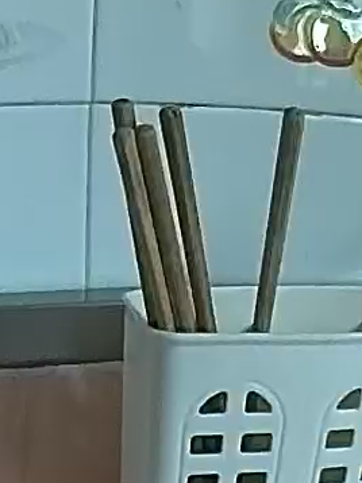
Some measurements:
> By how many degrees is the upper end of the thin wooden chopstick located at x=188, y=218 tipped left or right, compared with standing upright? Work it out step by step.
Ends: upper x=168, y=104; lower x=208, y=333
Axis, lower to upper (right, down, forward): [-0.15, -0.82, -0.55]
Up: [0.05, -0.97, -0.23]
Result: Left by 12 degrees
